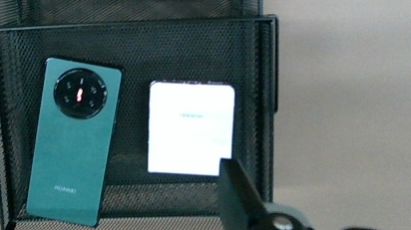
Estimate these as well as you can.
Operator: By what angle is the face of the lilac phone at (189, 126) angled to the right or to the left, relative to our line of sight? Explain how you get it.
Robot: Normal (right, down, forward): [0.11, 0.33, -0.94]
Result: 4 degrees to the right
